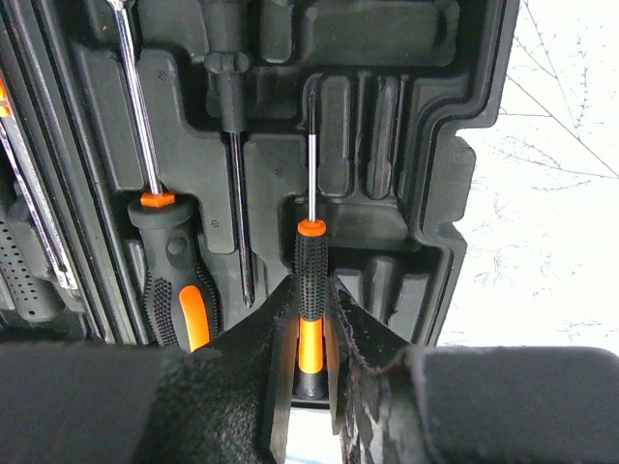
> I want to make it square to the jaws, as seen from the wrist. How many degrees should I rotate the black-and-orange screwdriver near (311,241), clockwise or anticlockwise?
Turn it 1° anticlockwise.
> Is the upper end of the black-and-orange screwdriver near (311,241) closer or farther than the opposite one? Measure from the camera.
Closer.
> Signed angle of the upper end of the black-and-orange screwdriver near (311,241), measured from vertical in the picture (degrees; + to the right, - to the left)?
0
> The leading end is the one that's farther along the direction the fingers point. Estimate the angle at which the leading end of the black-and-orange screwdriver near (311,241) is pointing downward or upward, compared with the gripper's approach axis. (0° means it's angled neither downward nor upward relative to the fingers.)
61° up.
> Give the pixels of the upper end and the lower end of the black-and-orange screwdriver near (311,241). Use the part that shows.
(312,86) and (310,398)
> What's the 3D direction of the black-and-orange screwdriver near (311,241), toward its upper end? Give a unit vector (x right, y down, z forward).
x=0.00, y=-0.94, z=-0.35
